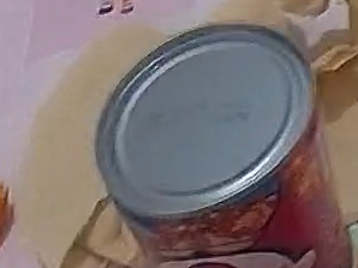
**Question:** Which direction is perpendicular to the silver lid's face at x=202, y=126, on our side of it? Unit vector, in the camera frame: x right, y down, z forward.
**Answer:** x=-0.30, y=-0.62, z=-0.72

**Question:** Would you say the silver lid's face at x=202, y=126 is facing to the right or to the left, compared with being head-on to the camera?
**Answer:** To the left

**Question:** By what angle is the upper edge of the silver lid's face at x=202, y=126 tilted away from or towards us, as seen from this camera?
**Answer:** 41 deg away from us

